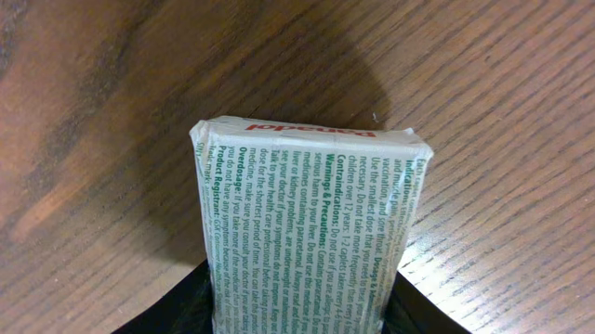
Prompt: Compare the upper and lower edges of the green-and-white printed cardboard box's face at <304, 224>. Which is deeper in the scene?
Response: Lower.

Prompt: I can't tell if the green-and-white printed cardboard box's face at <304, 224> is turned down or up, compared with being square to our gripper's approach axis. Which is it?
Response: Up.

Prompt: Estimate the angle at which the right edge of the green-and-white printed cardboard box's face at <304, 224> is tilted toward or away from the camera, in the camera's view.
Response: Away by 1 deg.

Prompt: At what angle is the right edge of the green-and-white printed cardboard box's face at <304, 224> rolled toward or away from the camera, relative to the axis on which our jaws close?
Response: 0 deg.

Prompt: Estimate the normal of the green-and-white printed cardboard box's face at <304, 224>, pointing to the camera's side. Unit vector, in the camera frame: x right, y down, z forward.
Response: x=0.00, y=0.22, z=-0.97

